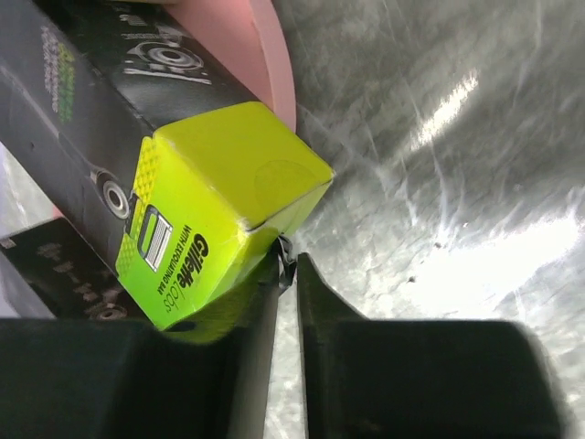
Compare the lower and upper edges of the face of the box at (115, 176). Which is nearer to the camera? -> upper
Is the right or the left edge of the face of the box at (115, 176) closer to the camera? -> right
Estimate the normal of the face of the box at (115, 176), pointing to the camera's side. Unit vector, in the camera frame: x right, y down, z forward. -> x=-0.57, y=0.37, z=-0.74
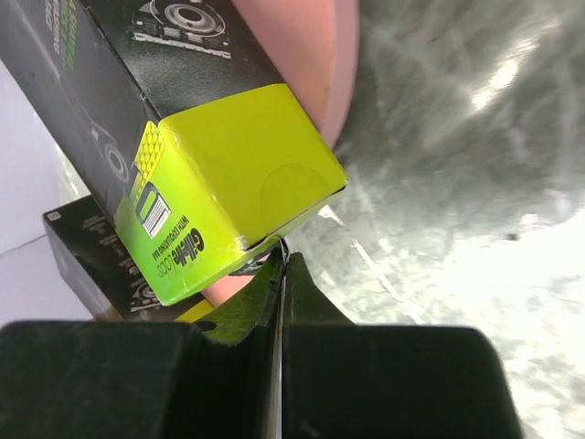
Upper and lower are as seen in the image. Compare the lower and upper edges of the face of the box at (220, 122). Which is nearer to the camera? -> lower
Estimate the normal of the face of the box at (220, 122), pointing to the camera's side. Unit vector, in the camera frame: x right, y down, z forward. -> x=0.37, y=-0.29, z=-0.88
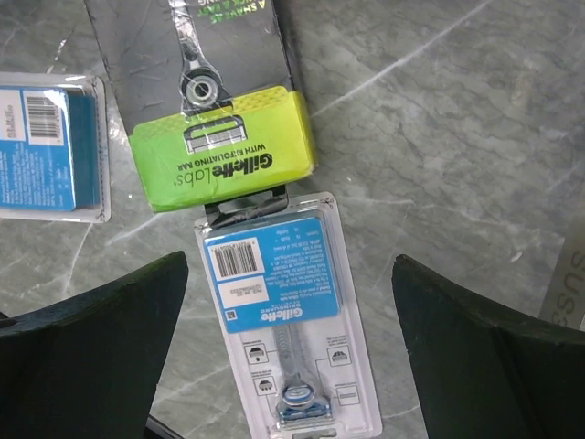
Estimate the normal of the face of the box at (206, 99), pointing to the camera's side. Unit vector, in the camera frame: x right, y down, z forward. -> x=-0.09, y=0.20, z=-0.98
